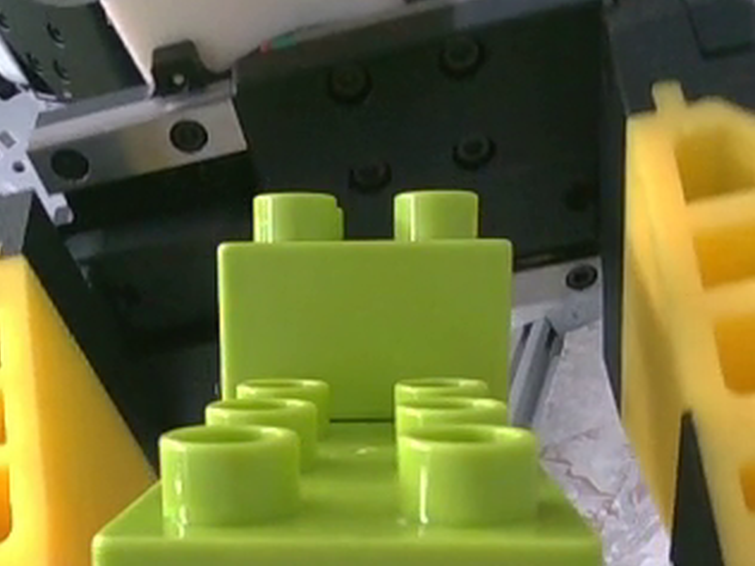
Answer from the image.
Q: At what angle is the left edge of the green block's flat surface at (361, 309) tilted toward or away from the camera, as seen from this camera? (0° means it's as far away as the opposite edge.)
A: 0°
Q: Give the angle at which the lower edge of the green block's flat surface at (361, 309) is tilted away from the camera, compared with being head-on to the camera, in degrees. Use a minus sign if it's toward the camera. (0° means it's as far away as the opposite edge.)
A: 6
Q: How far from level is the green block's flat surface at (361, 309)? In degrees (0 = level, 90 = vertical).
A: 80°
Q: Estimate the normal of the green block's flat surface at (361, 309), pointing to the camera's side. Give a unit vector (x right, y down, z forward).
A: (0.02, 0.09, -1.00)
